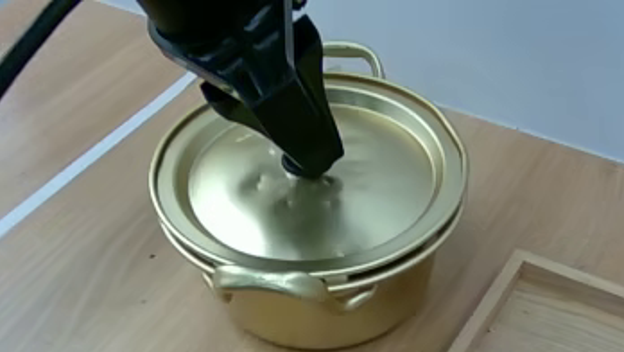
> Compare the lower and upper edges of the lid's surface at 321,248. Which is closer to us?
lower
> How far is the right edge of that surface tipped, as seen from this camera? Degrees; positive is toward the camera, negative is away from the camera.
7
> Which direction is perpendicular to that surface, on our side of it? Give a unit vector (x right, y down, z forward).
[-0.09, -0.81, -0.58]
